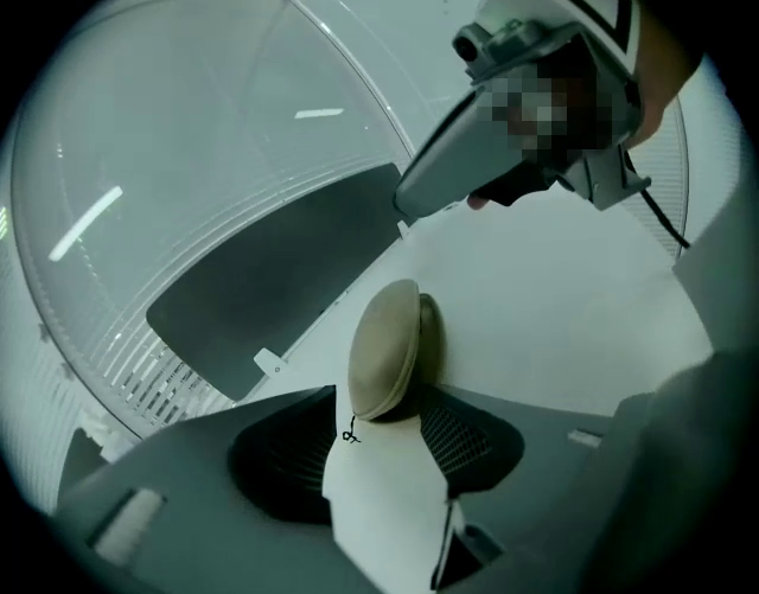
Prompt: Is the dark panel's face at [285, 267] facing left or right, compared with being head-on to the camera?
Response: Right

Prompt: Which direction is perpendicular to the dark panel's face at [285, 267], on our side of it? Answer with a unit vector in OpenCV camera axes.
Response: x=0.70, y=-0.01, z=-0.72

